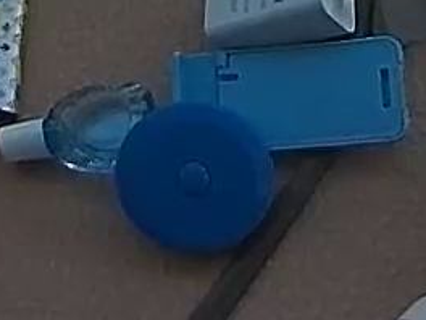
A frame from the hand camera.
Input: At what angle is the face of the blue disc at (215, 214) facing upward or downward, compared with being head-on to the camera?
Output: 0 degrees
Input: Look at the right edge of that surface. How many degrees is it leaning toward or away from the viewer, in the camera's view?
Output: toward by 1 degree
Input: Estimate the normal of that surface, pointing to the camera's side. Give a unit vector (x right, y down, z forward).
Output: [-0.02, -0.06, -1.00]
